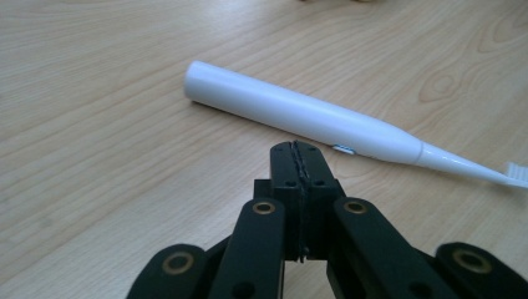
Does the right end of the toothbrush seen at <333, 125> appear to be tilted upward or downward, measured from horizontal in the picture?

Down.

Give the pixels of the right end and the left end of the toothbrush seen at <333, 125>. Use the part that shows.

<527, 188> and <184, 77>

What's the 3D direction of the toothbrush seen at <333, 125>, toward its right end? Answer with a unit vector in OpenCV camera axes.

(0.95, 0.31, -0.03)

